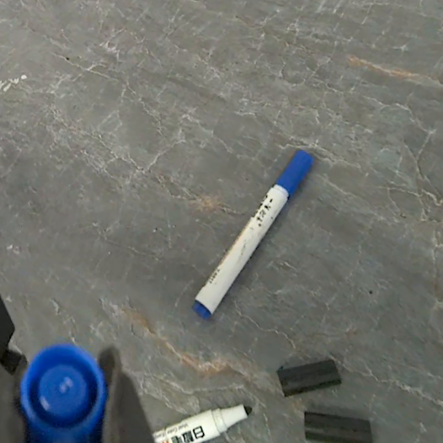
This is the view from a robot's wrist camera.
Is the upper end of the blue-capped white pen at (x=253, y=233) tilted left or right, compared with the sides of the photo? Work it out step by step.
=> Ends: upper (x=307, y=152); lower (x=198, y=313)
Result: Right.
